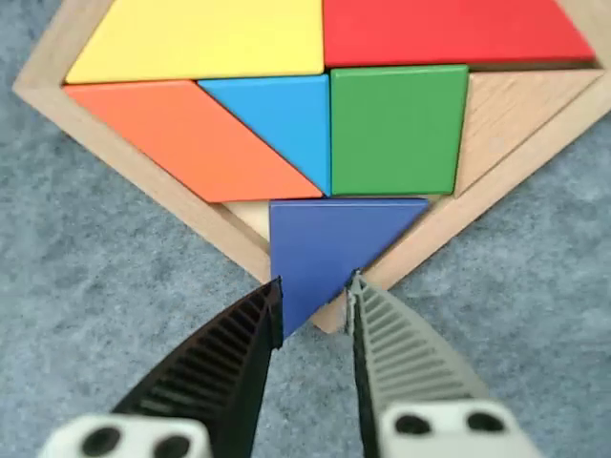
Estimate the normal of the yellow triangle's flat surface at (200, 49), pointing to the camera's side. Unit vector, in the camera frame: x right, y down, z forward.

(-0.03, 0.41, -0.91)

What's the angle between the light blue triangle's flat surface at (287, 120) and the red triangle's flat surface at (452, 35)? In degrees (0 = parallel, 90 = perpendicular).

2°.

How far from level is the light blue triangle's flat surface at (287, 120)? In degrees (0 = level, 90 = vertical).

2°.

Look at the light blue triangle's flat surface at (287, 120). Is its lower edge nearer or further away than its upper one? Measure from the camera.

Further away.

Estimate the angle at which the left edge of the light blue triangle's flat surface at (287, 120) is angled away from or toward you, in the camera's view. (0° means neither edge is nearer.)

Away by 4°.

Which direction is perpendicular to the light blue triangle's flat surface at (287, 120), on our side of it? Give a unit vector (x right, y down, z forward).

(-0.03, 0.46, -0.89)

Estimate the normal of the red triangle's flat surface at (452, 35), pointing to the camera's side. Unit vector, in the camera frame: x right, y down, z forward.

(-0.01, 0.44, -0.90)

